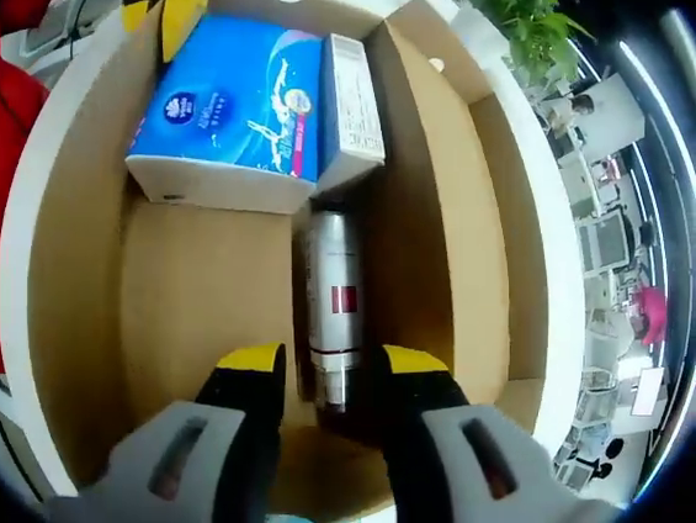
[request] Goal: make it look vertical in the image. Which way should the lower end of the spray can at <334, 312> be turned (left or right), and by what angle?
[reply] Turn it left by 2 deg.
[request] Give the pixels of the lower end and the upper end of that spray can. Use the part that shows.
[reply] <336, 411> and <331, 211>
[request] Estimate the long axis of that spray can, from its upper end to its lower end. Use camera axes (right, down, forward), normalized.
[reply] [0.04, 0.99, -0.13]
